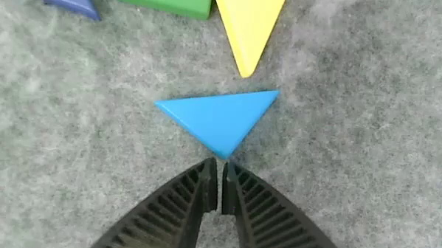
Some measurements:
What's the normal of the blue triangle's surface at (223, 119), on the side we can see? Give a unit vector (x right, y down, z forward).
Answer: x=0.12, y=0.00, z=-0.99
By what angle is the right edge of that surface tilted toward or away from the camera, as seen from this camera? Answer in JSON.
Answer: {"direction": "away", "degrees": 8}
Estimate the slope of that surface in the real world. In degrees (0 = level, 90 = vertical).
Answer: 1 degree
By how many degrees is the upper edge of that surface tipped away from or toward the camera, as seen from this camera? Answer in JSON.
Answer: {"direction": "away", "degrees": 1}
